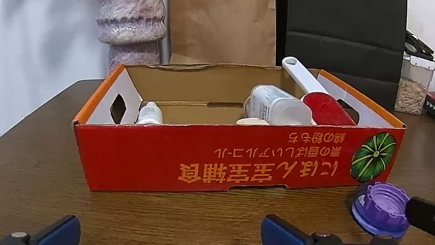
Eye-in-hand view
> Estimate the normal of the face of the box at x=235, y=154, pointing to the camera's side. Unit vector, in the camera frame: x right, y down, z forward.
(0.12, 0.46, -0.88)
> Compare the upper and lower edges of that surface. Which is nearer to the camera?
Upper
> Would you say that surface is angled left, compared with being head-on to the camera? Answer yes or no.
No
